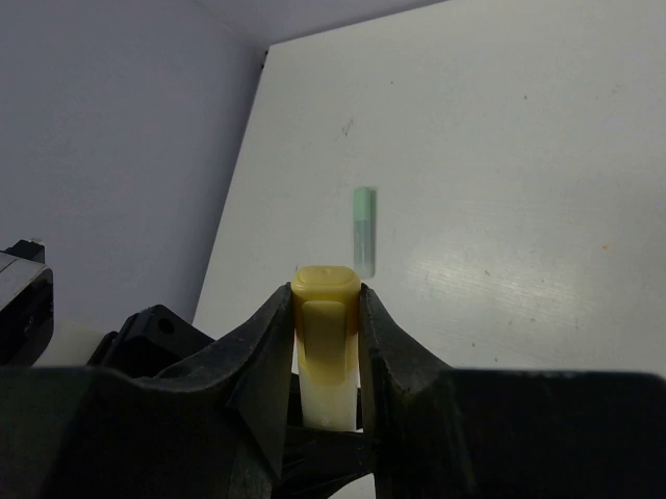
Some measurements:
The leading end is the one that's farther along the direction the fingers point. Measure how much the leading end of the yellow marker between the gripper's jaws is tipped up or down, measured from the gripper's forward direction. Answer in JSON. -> {"direction": "up", "degrees": 73}
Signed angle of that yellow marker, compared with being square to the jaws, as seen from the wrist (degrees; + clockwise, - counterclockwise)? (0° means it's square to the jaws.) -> 0
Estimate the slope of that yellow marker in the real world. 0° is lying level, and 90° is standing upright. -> 36°.
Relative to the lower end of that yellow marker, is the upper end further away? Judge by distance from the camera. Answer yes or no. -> No.
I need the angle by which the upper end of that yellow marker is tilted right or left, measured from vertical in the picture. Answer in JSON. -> {"direction": "left", "degrees": 2}
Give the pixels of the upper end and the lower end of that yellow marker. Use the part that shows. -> (325, 266) and (330, 430)
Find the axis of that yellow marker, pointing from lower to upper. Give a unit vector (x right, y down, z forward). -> x=-0.01, y=-0.84, z=-0.55
